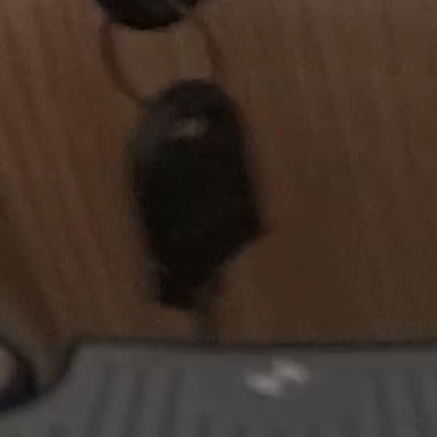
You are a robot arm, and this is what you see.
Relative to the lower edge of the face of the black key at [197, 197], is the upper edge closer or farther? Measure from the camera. Closer
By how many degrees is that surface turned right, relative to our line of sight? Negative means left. 45
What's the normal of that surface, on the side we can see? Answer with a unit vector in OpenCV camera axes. (0.71, 0.15, -0.68)
